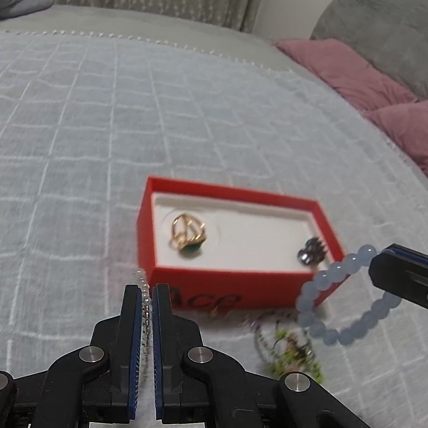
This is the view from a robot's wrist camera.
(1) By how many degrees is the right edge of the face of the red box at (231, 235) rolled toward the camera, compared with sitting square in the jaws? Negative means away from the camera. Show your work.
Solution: Normal (right, down, forward): (0.34, -0.62, -0.70)
Line between the fingertips: (0.97, 0.00, 0.23)
Result: -10
